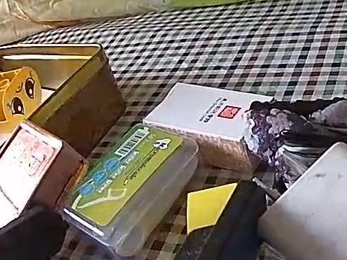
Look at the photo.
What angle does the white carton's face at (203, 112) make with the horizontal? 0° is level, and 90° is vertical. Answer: 2°.
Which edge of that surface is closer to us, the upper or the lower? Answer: The lower edge.
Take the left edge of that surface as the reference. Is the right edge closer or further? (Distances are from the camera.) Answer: Closer.
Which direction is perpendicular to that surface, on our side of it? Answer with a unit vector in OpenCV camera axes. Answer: (-0.34, -0.75, -0.57)
